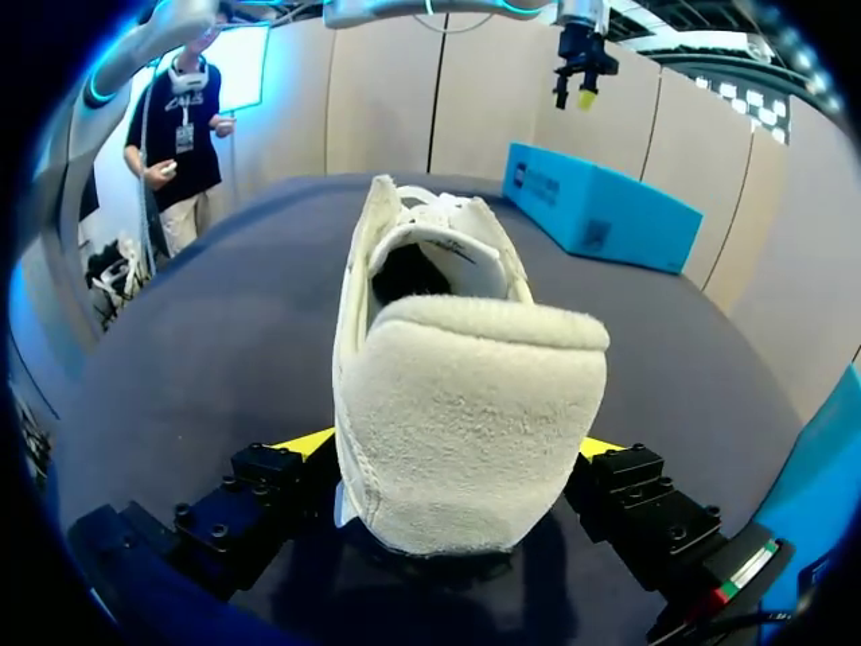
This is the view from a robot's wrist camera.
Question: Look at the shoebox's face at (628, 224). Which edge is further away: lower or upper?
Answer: the lower edge

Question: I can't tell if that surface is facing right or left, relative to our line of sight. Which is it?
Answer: right

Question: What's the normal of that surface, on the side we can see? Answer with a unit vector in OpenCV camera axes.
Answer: x=0.07, y=0.63, z=-0.77

